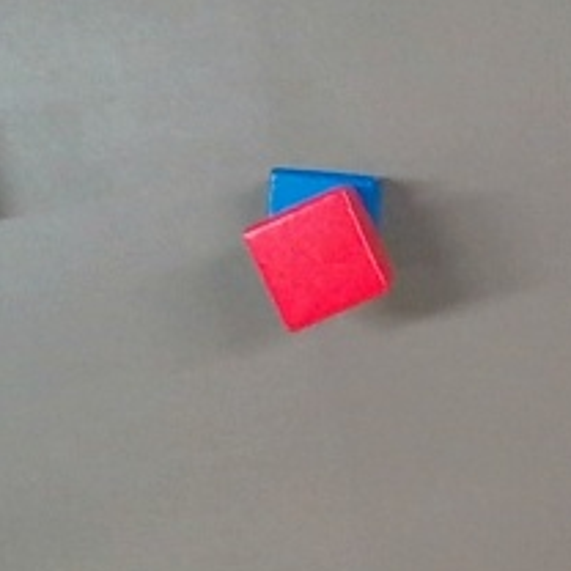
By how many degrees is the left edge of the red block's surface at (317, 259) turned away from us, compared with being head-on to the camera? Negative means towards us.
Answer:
11
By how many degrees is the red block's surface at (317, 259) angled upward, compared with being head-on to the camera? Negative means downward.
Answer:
-4
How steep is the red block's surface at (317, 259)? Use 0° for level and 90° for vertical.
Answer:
1 degree
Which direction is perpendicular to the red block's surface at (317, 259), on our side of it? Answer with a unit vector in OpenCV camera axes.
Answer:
(-0.22, 0.10, -0.97)
